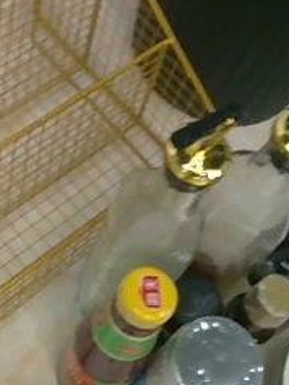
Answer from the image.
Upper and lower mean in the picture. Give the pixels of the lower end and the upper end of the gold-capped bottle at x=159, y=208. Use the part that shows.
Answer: x=79, y=311 and x=236, y=107
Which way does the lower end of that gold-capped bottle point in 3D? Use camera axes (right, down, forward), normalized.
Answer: (-0.36, 0.50, 0.79)
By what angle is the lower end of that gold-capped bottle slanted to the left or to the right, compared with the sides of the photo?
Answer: to the left by 38 degrees
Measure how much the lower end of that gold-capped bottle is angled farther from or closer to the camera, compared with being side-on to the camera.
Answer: farther from the camera by 55 degrees
